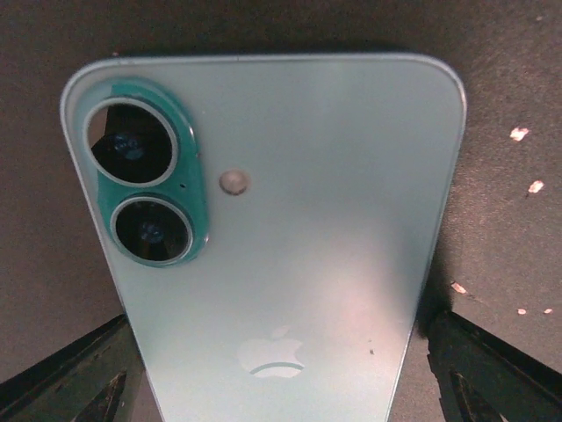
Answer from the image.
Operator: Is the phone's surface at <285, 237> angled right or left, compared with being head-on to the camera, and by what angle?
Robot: Right by 3°.
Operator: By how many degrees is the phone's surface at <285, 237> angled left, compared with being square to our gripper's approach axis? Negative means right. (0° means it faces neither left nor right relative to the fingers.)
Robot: -2
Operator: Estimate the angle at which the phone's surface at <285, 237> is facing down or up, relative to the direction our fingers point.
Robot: Down by 4°.
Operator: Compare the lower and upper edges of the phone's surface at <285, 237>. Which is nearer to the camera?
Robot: The upper edge.
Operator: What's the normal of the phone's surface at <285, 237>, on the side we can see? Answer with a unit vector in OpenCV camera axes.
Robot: x=0.03, y=0.49, z=-0.87
